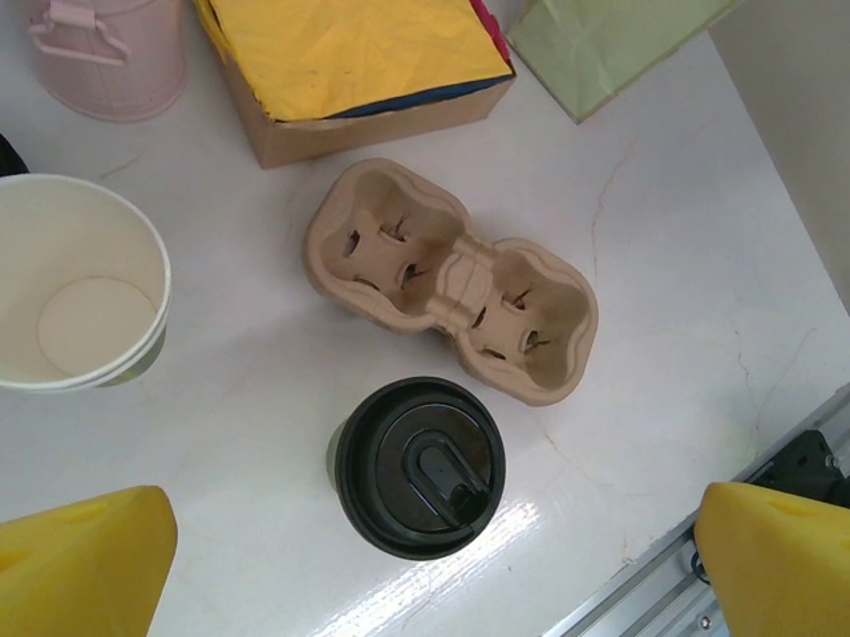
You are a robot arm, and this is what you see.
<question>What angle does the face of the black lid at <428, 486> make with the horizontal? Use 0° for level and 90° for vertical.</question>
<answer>2 deg</answer>
